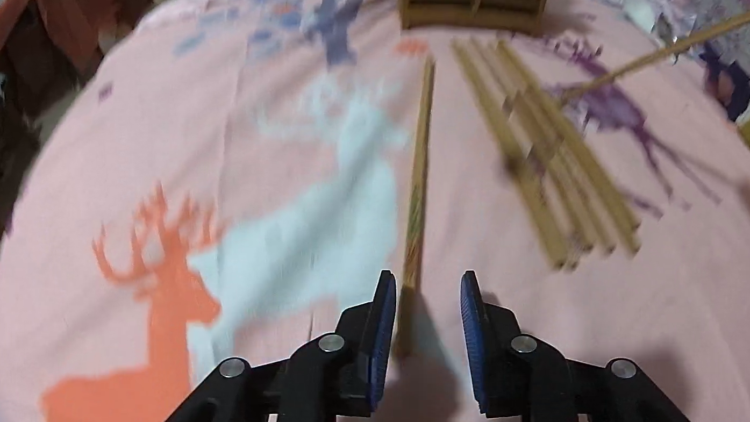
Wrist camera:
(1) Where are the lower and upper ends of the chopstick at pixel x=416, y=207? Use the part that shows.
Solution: x=405, y=359 and x=430, y=55
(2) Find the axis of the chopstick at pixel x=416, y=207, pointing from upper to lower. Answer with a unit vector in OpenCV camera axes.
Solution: [-0.14, 0.84, -0.53]
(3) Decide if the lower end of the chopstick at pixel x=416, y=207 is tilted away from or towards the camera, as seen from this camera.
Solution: towards the camera
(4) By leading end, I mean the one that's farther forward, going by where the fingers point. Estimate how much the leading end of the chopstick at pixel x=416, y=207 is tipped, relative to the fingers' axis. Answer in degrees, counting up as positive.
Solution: 39
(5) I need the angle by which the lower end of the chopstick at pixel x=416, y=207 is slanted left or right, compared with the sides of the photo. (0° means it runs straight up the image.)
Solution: left by 5°
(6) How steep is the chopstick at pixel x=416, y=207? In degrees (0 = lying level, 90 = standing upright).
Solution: 0°
